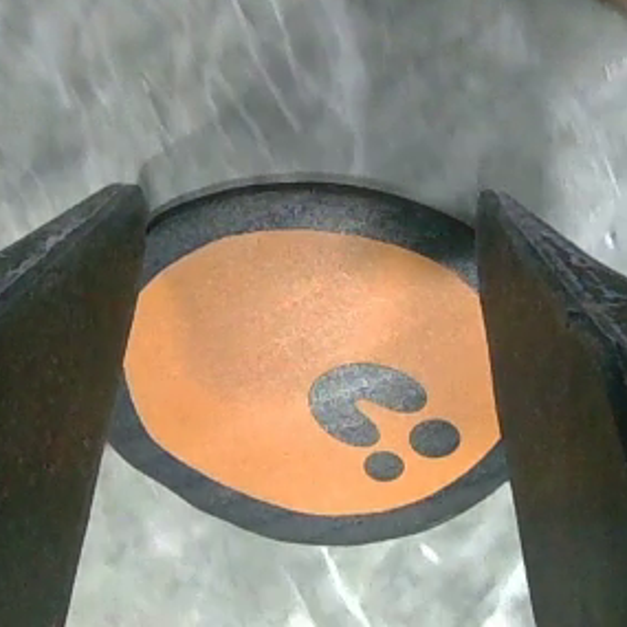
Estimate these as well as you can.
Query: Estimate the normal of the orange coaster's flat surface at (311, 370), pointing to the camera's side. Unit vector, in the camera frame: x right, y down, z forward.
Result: [-0.06, 0.58, -0.81]
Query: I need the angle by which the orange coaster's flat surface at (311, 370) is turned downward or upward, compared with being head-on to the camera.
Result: 39 deg downward
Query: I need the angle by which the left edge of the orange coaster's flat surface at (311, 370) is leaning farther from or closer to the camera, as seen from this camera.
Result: 5 deg farther from the camera
